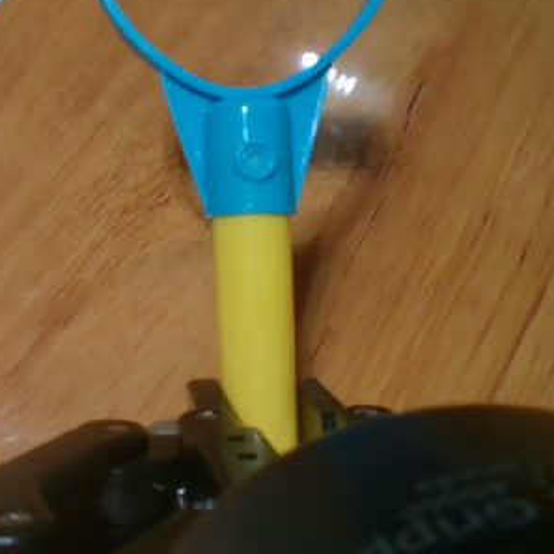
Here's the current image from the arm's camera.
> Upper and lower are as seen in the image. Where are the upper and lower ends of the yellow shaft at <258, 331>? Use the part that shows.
<246, 214> and <270, 453>
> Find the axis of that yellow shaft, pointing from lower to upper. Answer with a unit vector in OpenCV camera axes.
x=-0.10, y=-1.00, z=-0.02
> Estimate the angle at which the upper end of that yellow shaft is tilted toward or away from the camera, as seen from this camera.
4° toward
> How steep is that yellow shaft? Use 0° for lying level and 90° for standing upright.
18°
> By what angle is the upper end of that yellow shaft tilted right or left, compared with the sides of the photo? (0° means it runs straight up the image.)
6° left
